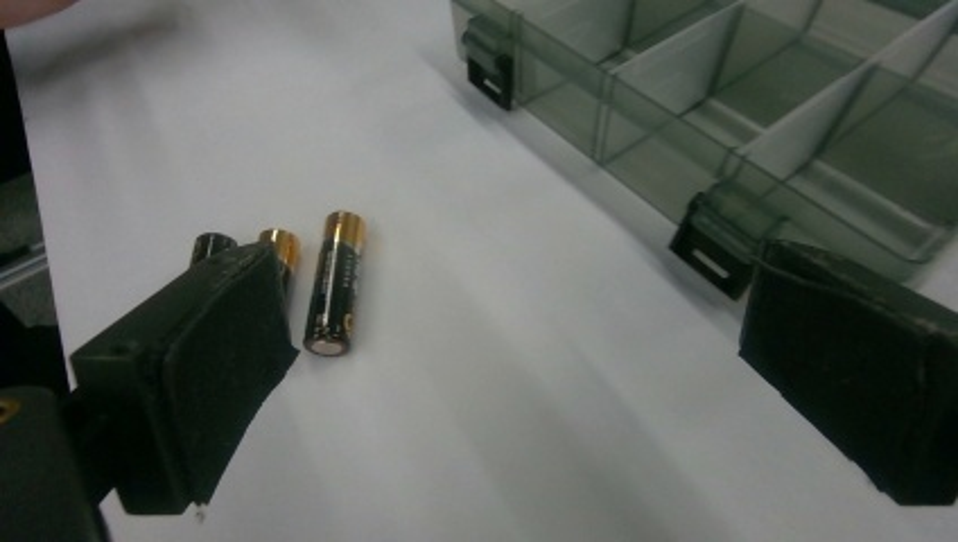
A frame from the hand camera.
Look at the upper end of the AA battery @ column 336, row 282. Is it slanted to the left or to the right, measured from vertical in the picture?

To the right

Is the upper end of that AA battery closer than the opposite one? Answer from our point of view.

No

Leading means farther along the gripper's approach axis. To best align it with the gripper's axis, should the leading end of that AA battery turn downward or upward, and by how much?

Turn it 40 degrees downward

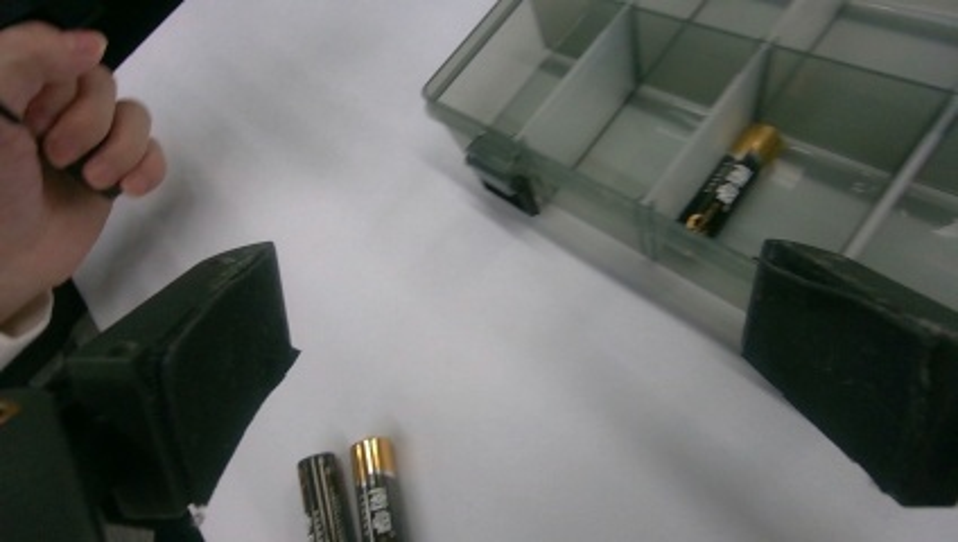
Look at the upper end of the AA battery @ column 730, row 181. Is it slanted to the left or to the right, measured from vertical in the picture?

To the right

